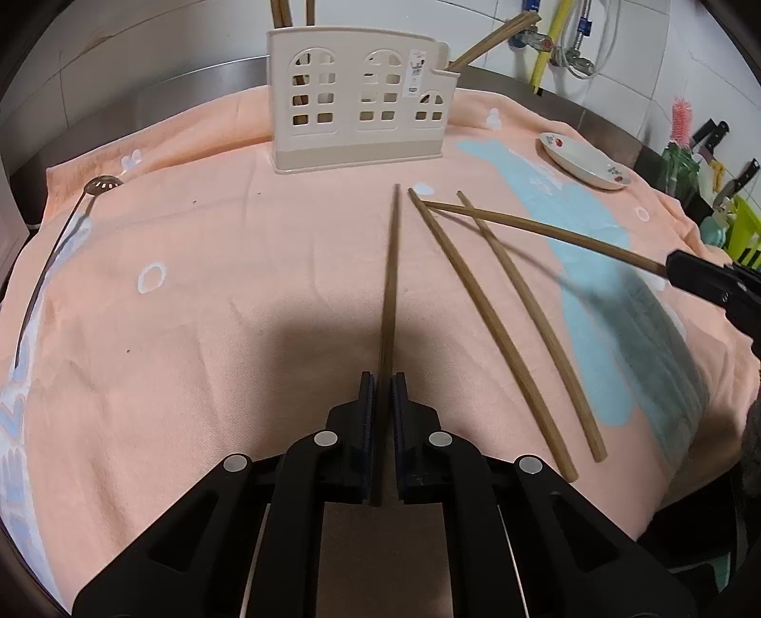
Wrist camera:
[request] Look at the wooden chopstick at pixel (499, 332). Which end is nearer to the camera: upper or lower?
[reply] the lower end
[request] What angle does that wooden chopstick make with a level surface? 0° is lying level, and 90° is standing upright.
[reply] 1 deg
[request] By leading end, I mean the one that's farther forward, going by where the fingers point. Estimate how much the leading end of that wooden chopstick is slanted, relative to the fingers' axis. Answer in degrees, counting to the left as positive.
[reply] 20
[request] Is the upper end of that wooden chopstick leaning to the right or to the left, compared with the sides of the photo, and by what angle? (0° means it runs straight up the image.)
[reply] 29 deg to the left
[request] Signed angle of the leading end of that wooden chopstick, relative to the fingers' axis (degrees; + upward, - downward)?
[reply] 37
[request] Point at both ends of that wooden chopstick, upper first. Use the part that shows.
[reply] (408, 189) and (570, 483)
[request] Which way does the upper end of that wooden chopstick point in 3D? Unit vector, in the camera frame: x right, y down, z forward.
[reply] (-0.27, -0.77, 0.58)
